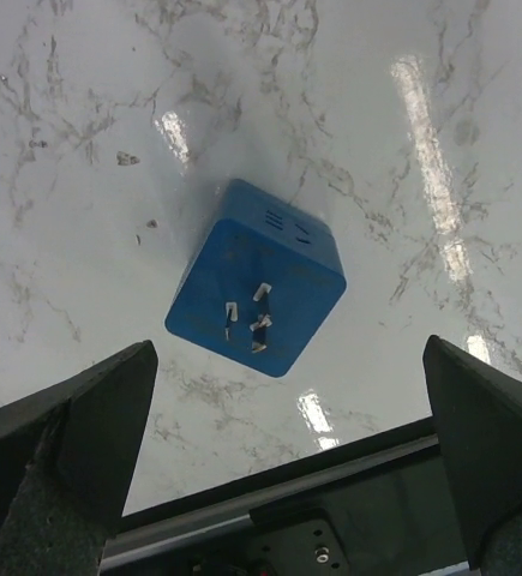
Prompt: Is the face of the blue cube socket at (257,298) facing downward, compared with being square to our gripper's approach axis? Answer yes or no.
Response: no

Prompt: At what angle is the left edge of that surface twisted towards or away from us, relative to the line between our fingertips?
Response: 4 degrees towards us

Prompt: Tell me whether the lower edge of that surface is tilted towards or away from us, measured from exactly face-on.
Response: away from us

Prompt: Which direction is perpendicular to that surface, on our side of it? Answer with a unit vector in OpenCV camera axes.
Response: x=0.01, y=0.44, z=-0.90

